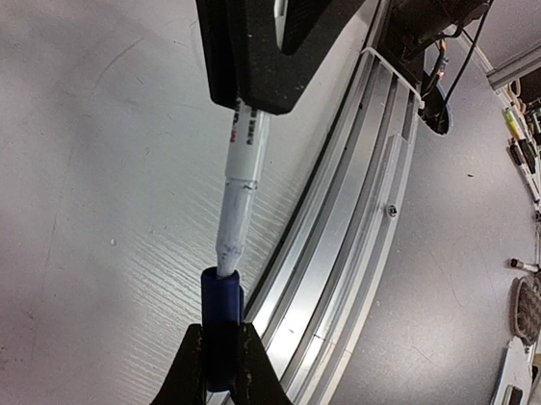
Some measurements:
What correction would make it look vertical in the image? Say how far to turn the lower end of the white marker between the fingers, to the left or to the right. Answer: turn it to the right by 10 degrees
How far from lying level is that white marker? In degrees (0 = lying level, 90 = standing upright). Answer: 25 degrees
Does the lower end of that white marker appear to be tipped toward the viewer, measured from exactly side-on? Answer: nope
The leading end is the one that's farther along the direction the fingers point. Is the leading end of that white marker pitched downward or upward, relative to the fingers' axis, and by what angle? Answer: upward by 70 degrees
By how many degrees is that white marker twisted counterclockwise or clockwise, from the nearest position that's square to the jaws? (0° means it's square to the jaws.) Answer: clockwise by 10 degrees
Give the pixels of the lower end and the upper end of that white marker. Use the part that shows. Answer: <224, 277> and <255, 101>
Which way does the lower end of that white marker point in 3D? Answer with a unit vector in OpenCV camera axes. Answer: (-0.18, 0.97, 0.17)
